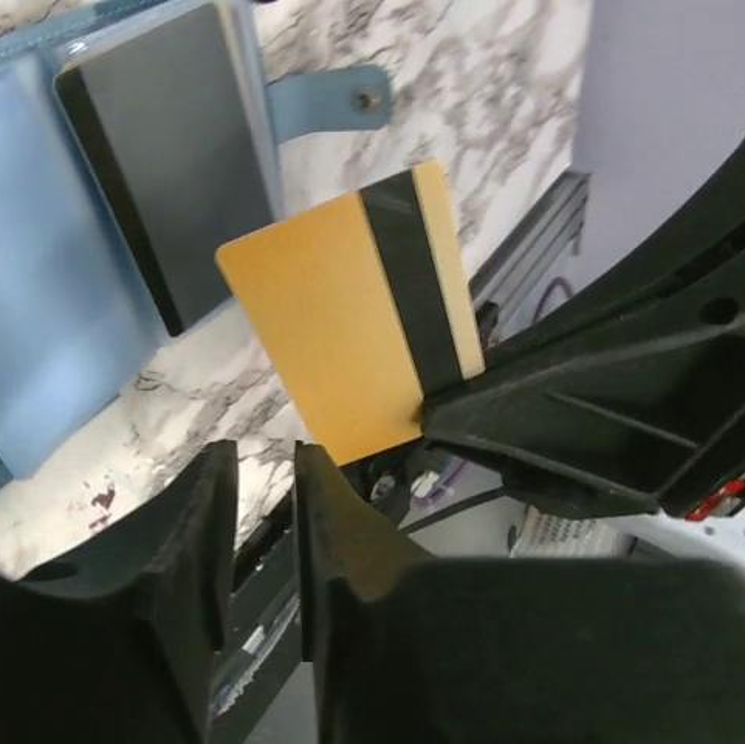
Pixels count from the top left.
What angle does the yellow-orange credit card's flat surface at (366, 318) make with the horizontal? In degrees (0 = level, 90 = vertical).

39°.

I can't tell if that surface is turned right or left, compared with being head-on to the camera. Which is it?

Right.

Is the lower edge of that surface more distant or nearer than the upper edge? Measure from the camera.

More distant.

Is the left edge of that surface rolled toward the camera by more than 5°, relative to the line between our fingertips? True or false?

True.

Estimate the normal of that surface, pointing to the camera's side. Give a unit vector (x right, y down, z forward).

x=0.33, y=0.65, z=-0.69

